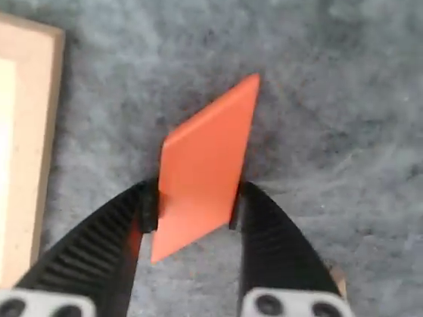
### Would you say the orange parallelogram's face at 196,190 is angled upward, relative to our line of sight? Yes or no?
no

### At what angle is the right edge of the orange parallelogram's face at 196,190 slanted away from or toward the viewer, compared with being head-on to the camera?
2 degrees away

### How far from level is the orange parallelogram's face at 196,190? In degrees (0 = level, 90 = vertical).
2 degrees

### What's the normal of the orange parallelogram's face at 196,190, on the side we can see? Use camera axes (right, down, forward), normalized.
x=0.07, y=0.48, z=-0.88

